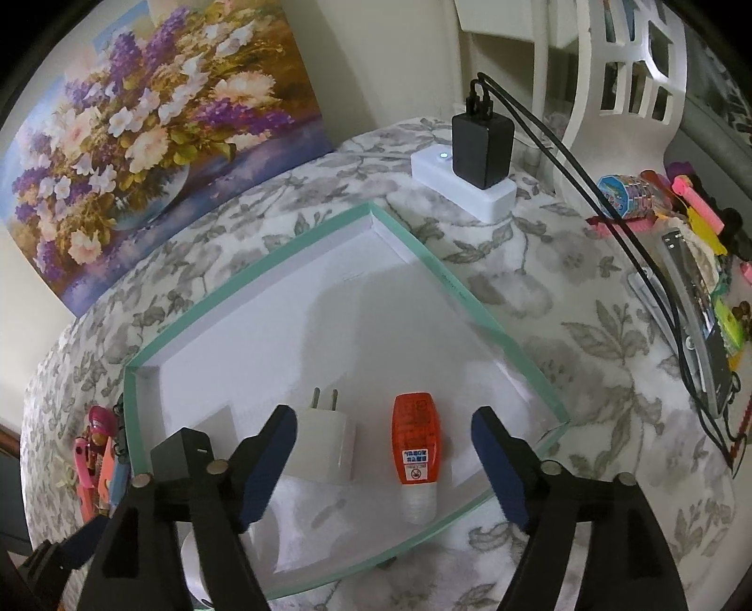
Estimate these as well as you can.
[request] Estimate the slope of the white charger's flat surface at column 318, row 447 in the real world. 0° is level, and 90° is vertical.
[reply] 2 degrees
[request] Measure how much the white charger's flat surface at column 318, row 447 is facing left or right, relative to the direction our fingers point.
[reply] Left by 10 degrees
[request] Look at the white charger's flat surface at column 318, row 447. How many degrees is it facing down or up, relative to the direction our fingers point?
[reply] Up by 43 degrees
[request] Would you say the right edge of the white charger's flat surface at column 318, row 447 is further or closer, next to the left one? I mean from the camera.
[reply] Closer
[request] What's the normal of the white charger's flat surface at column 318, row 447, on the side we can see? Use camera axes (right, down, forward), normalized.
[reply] x=-0.14, y=-0.55, z=-0.83
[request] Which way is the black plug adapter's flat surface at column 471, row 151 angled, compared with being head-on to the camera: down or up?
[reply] Down
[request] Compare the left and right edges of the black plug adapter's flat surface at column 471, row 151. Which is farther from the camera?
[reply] The left edge
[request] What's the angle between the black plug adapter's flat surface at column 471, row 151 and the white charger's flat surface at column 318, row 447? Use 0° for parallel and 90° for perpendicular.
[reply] 87 degrees
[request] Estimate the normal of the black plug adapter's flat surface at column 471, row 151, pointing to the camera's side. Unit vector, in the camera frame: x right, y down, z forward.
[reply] x=-0.78, y=0.59, z=-0.20
